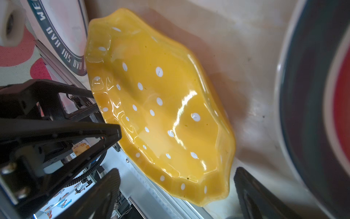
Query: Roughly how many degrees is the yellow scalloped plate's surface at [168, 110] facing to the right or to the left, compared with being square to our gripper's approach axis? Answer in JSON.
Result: {"direction": "left", "degrees": 36}
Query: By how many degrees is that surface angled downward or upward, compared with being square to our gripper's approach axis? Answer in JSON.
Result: {"direction": "down", "degrees": 6}
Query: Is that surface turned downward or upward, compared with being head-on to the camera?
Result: down
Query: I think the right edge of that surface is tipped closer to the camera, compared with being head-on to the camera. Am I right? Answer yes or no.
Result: yes
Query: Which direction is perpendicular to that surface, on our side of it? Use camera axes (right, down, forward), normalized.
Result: [-0.58, 0.46, -0.67]
